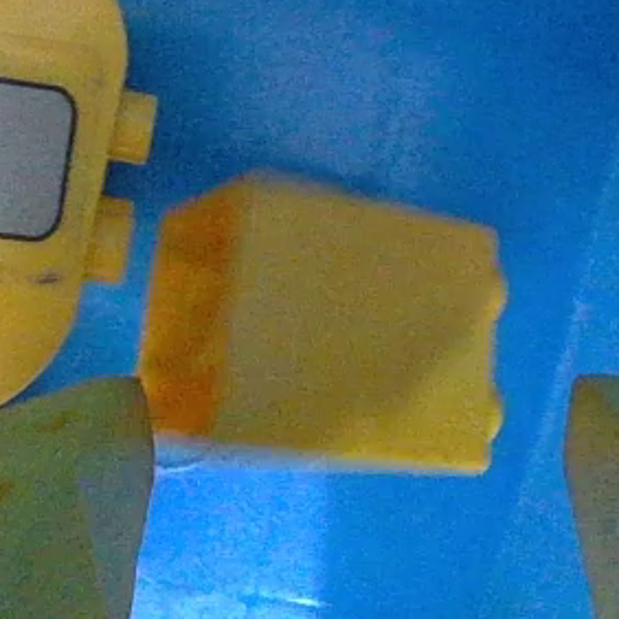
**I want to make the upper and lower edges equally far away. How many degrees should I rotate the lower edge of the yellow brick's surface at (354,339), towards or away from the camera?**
turn it 4 degrees towards the camera

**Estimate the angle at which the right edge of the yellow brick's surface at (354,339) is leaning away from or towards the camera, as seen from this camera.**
24 degrees away

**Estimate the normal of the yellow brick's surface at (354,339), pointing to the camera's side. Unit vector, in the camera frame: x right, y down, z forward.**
x=0.36, y=0.04, z=-0.93

